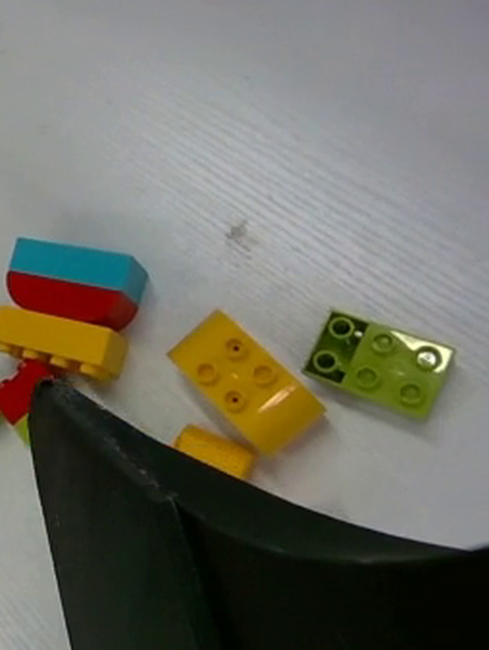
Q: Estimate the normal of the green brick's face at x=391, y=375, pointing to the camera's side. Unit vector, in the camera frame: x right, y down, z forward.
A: (-0.14, -0.22, -0.97)
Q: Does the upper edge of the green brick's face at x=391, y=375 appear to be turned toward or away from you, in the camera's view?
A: Away
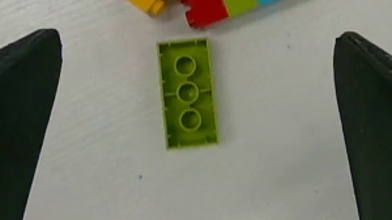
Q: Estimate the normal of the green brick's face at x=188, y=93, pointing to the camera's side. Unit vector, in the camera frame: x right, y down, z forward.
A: (0.02, 0.09, -1.00)
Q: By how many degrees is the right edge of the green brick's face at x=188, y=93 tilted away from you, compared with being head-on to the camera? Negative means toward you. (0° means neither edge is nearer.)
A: 0
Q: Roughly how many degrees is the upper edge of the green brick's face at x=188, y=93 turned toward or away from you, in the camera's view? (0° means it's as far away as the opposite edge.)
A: Toward by 4°
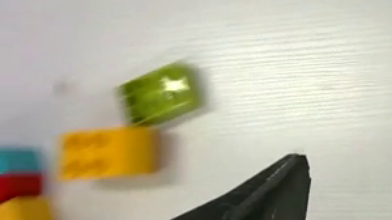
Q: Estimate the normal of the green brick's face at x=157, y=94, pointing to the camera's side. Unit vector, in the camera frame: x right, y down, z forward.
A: (-0.46, -0.11, -0.88)
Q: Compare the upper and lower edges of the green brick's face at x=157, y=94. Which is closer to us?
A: Lower
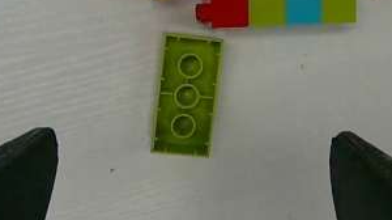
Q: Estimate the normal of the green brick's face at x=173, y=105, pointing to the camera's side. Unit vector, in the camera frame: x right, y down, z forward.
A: (0.05, 0.08, -1.00)
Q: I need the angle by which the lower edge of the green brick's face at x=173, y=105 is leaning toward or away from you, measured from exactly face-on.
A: Away by 4°
